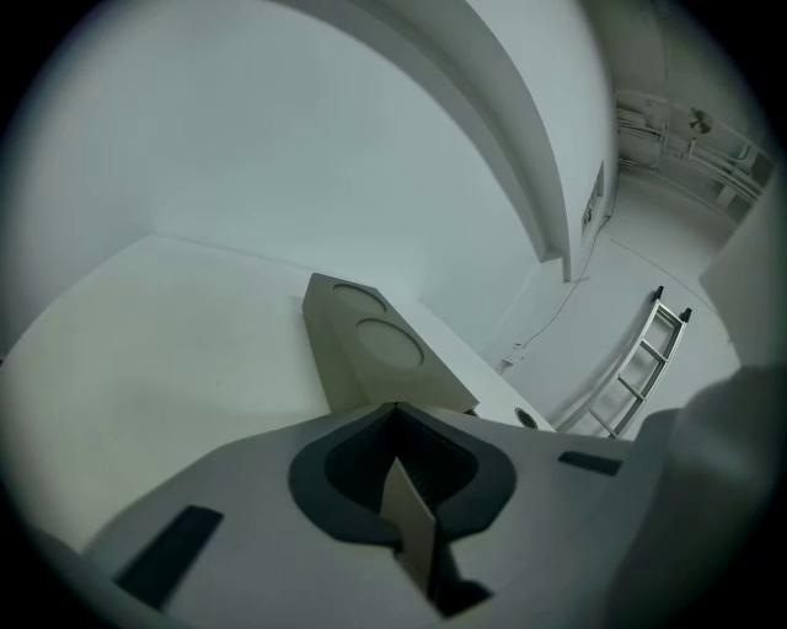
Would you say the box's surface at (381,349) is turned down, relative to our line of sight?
No

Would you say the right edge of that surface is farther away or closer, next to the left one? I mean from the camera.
Farther away

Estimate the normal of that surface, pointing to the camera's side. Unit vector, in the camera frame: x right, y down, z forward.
x=0.44, y=-0.82, z=-0.36

